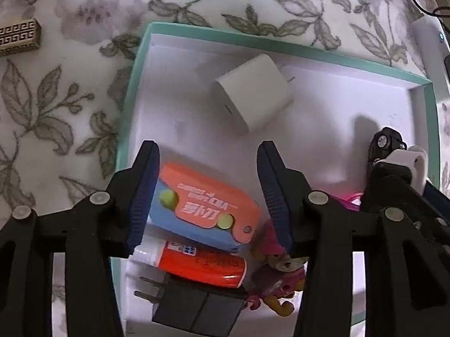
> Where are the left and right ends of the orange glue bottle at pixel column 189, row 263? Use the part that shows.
column 134, row 244 and column 245, row 276
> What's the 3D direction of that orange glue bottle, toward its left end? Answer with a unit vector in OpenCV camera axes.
[-0.96, -0.28, -0.06]
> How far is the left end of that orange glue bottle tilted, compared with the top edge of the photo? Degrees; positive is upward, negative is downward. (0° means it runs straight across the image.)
16
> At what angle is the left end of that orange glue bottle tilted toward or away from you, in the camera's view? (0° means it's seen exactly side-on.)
Toward by 2°.
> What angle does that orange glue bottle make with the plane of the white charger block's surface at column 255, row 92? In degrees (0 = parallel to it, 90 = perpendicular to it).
12°.
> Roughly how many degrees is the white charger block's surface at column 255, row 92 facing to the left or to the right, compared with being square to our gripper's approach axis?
Right by 13°.
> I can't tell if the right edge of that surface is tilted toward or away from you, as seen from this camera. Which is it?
Away.
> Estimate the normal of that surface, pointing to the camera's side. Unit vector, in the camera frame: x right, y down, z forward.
[0.27, 0.01, -0.96]
